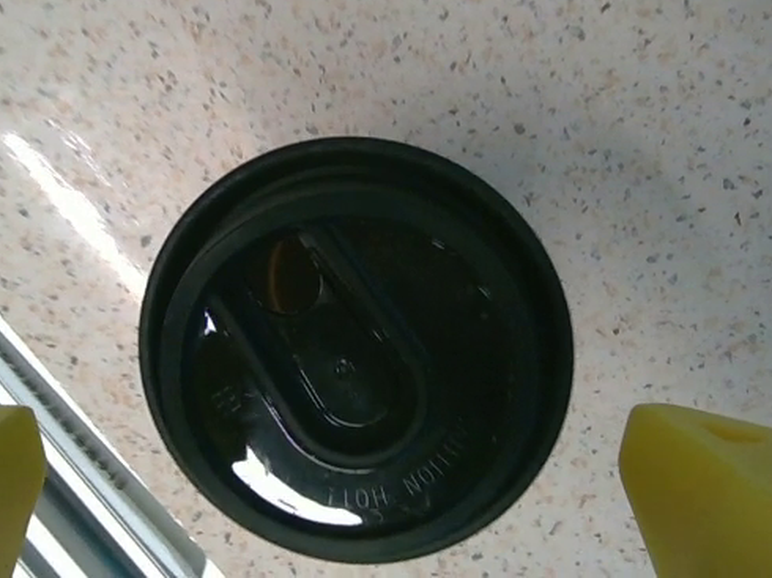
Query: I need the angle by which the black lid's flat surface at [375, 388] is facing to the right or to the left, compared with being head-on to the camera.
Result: 1° left
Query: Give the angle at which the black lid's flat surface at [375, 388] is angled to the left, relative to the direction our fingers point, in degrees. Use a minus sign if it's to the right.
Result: 6
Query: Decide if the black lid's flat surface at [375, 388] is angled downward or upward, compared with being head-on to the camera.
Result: down
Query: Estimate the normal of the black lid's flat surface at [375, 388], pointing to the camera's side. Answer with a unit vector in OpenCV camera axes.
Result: x=0.00, y=0.23, z=-0.97
